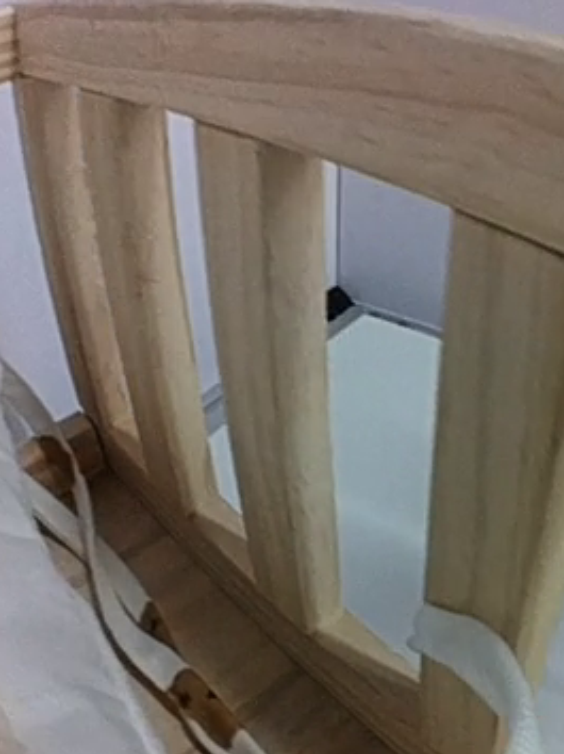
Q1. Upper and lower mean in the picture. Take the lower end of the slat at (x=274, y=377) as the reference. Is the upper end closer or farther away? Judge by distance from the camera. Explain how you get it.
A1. Ends: upper (x=260, y=120); lower (x=305, y=632)
Axis, lower to upper (right, down, forward): (-0.07, -0.81, -0.58)
Result: Closer

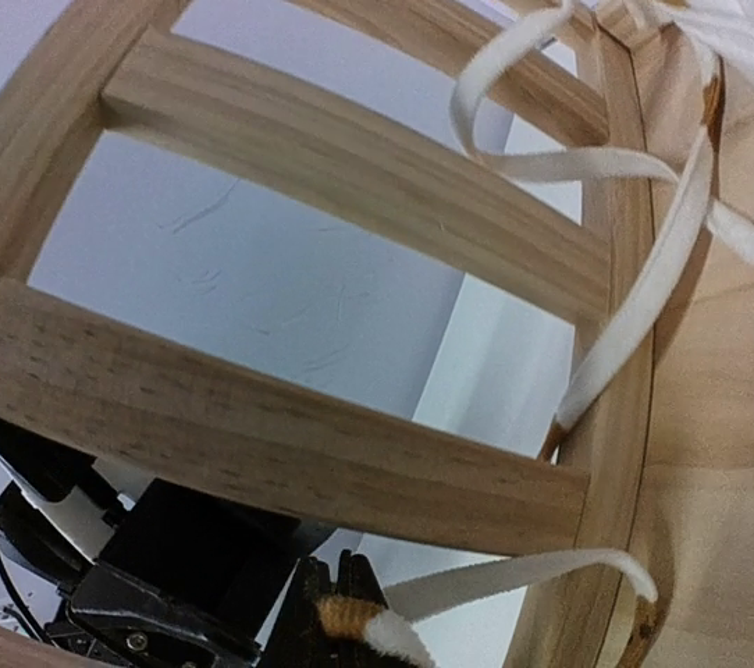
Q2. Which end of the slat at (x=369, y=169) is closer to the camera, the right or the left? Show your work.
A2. Ends: right (x=612, y=300); left (x=111, y=71)
Axis, left to right (right, down, forward): (0.88, 0.34, 0.32)
Result: Left

